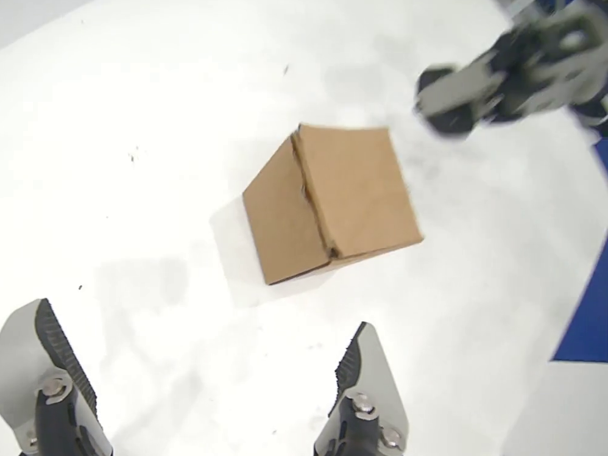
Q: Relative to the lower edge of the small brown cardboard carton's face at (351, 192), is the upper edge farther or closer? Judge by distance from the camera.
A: Farther
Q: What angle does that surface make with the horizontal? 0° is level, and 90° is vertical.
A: 4°
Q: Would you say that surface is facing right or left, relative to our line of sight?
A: Right
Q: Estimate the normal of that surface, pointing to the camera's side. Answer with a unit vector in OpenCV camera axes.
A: (0.54, -0.36, -0.76)
